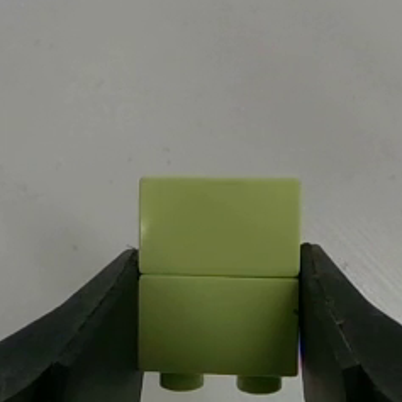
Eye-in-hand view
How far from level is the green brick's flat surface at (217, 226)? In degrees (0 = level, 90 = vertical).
13°
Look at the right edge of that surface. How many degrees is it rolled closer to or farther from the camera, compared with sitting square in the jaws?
2° closer to the camera
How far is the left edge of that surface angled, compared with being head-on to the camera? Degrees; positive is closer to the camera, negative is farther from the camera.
-5
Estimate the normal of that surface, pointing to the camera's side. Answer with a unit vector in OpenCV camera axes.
[-0.11, -0.01, -0.99]
